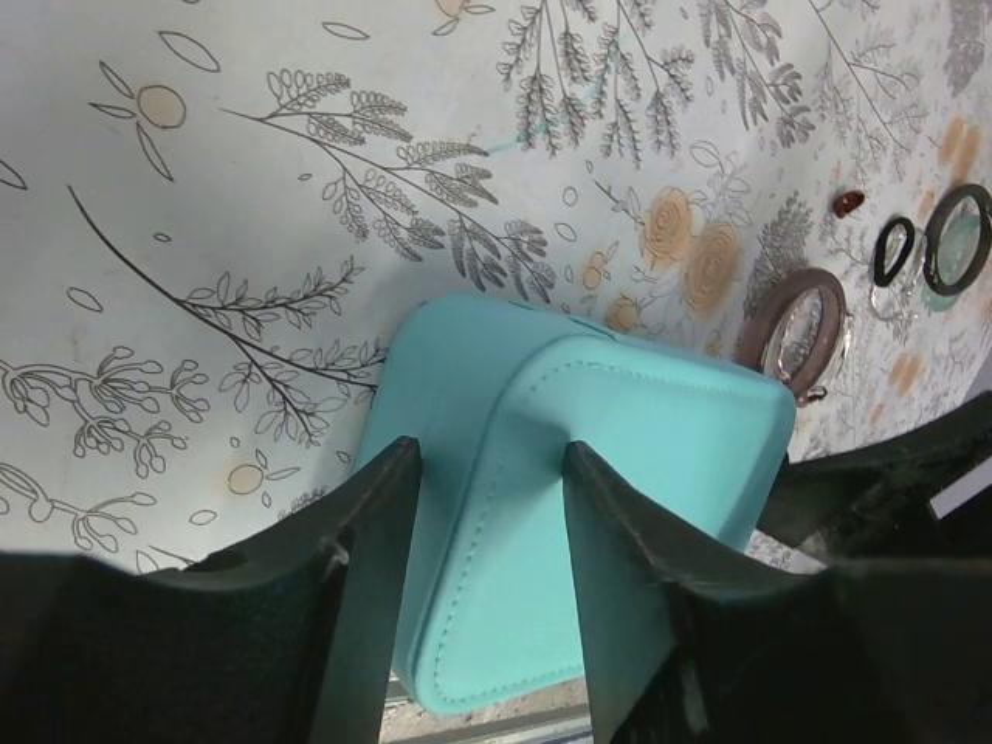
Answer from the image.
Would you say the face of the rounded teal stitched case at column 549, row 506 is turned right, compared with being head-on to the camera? Yes.
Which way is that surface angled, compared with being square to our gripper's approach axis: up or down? Up.
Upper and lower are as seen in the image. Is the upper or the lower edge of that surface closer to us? Upper.
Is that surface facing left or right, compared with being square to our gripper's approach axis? Right.
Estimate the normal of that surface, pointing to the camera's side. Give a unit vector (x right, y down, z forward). (0.59, 0.32, -0.74)
